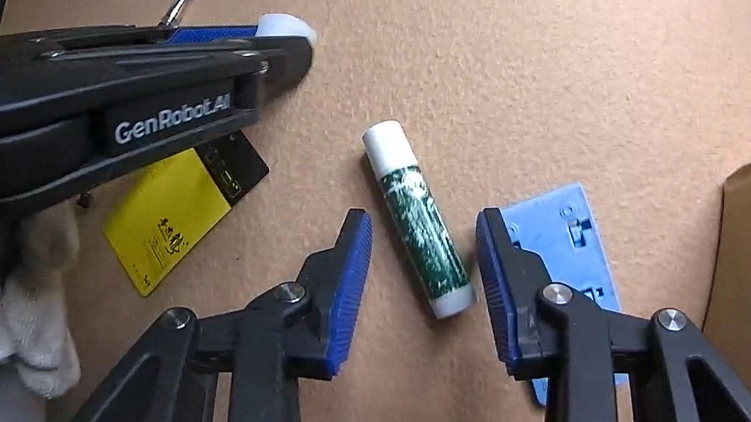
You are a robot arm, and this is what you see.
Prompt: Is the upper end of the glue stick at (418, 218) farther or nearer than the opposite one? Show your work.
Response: Ends: upper (376, 124); lower (462, 311)
Axis, lower to upper (right, down, forward): x=-0.37, y=-0.90, z=0.22
Result: Farther.

